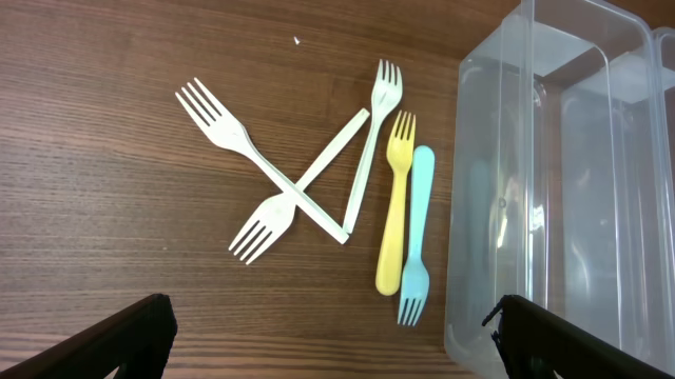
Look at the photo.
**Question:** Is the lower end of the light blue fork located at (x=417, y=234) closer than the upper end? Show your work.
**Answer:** Ends: lower (x=410, y=326); upper (x=424, y=146)
Axis, upper to lower (right, down, forward): (-0.13, 0.96, -0.25)
Result: Yep.

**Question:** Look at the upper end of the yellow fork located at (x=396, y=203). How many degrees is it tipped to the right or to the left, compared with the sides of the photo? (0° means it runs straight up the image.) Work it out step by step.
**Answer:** Ends: upper (x=405, y=112); lower (x=387, y=295)
Result: 6 degrees to the right.

